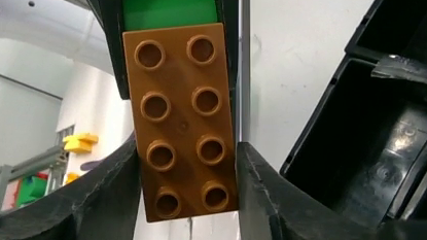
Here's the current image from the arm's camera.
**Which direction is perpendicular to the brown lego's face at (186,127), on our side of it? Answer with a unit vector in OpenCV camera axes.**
(0.10, 0.17, -0.98)

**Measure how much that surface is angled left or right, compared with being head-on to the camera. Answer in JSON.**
{"direction": "right", "degrees": 2}

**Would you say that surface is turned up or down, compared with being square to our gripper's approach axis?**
up

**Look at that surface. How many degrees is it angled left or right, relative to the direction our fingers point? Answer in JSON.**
{"direction": "right", "degrees": 7}

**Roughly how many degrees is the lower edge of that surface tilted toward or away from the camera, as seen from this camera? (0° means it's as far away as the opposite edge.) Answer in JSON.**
{"direction": "away", "degrees": 11}

